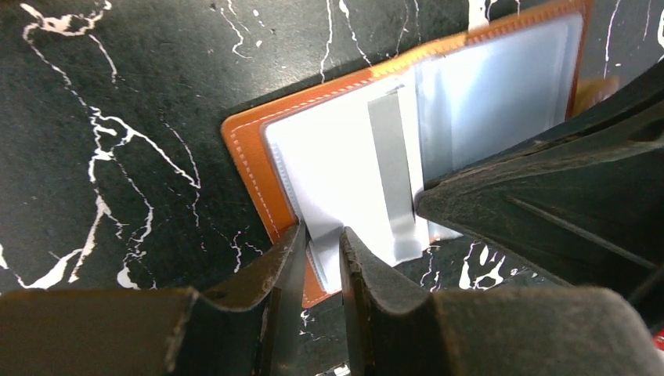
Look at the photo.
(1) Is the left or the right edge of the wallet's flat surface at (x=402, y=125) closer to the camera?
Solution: the left edge
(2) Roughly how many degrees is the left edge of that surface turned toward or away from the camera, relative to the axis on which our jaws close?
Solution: 18 degrees toward the camera
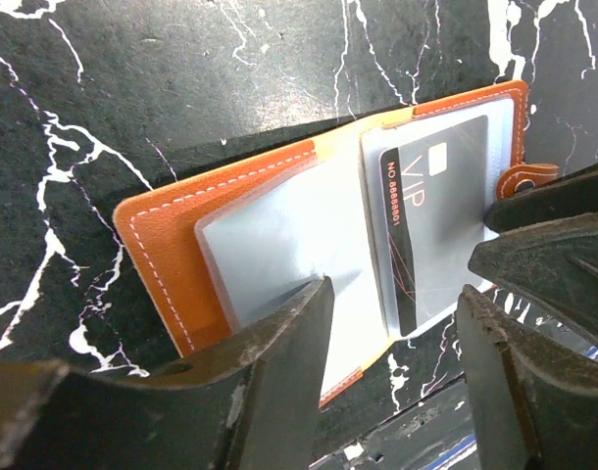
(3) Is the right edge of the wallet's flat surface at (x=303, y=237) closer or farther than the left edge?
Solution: farther
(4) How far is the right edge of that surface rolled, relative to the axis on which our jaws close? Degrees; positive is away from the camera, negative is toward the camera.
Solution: 33
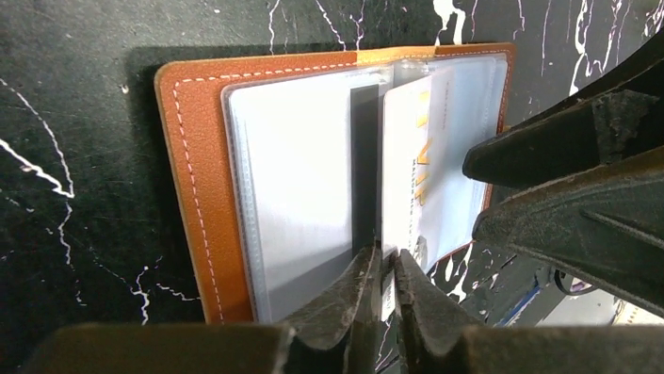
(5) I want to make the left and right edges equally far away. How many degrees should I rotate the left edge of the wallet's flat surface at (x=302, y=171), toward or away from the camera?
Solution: turn it 36 degrees away from the camera
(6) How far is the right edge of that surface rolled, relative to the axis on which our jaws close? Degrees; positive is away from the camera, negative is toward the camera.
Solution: 46
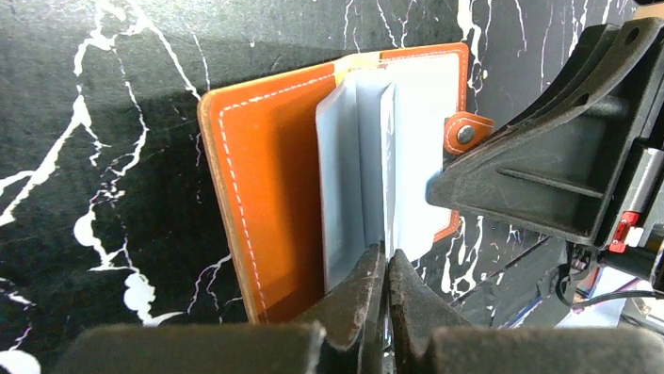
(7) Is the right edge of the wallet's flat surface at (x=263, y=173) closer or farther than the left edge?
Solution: farther
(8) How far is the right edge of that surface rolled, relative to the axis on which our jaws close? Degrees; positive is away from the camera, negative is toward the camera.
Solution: 51
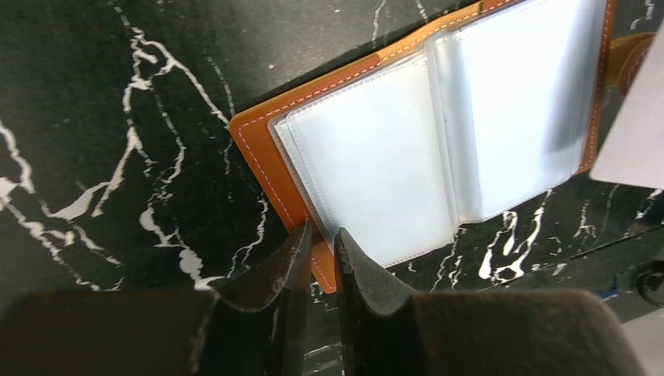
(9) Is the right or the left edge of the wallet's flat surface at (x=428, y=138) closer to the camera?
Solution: the left edge
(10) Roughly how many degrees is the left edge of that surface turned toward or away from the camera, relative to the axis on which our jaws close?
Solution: 13 degrees toward the camera
